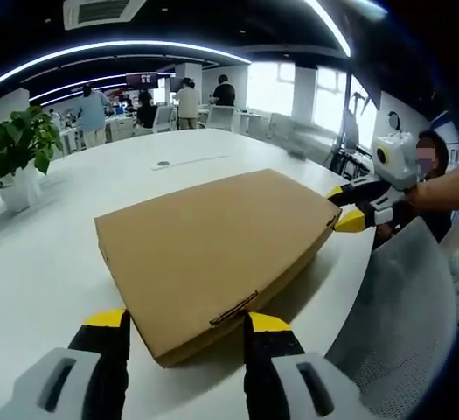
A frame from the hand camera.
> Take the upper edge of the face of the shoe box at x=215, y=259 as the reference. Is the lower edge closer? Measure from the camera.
Yes.
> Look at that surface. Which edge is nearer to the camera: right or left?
Left.
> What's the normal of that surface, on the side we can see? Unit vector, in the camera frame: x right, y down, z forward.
x=0.14, y=-0.82, z=-0.55
